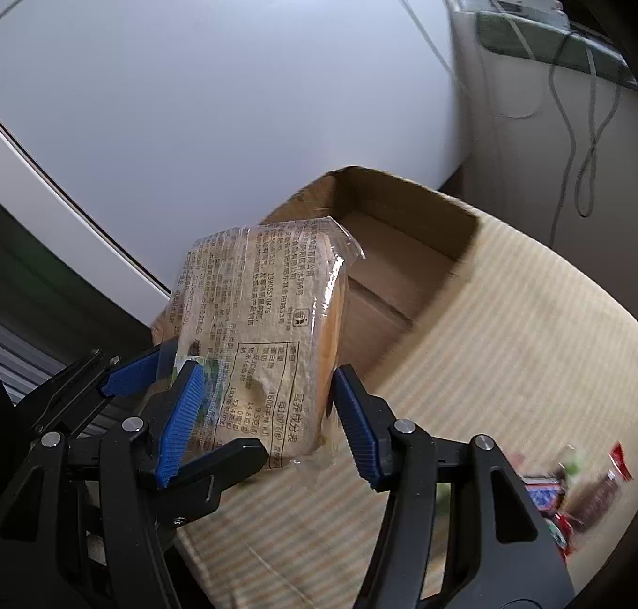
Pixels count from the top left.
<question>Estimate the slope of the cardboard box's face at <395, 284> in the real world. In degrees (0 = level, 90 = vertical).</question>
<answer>1 degree</answer>
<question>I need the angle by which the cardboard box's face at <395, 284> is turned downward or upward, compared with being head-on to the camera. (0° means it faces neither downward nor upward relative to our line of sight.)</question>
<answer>Up by 35 degrees</answer>
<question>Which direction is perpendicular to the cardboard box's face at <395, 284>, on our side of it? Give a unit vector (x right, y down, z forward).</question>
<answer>[-0.27, -0.52, -0.81]</answer>
